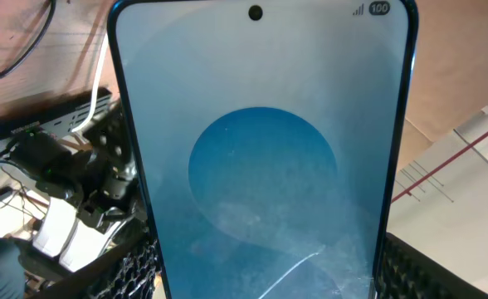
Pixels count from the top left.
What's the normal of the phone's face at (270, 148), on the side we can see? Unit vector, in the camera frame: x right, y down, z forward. [-0.12, 0.34, -0.93]
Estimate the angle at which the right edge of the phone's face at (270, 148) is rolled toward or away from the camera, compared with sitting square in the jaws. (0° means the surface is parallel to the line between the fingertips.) toward by 2°
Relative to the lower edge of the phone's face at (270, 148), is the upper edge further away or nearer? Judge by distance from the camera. nearer
